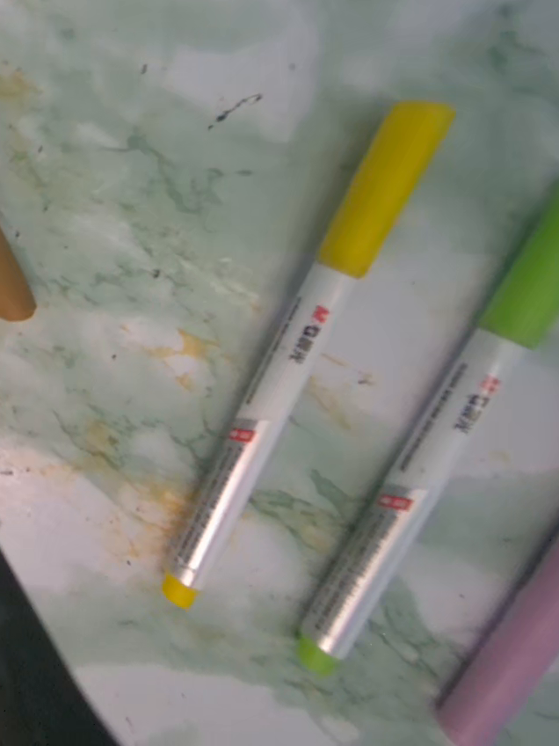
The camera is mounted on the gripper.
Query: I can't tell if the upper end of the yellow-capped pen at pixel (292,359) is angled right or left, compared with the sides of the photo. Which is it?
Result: right
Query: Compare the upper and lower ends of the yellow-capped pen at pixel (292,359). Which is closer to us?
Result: upper
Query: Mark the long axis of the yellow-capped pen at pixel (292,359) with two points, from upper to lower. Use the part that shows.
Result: (424,99) and (168,599)
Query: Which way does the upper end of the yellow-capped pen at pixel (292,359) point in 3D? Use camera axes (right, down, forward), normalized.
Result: x=0.44, y=-0.87, z=-0.21
